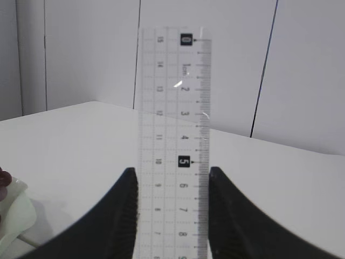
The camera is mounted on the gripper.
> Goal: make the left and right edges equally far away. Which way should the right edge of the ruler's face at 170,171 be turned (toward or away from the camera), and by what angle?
turn it away from the camera by 5°
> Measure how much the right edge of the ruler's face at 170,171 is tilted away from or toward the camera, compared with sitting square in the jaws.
toward by 5°
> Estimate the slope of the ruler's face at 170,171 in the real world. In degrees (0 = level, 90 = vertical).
76°
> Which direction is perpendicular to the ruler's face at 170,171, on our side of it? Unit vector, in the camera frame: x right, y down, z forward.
[-0.07, 0.06, -1.00]
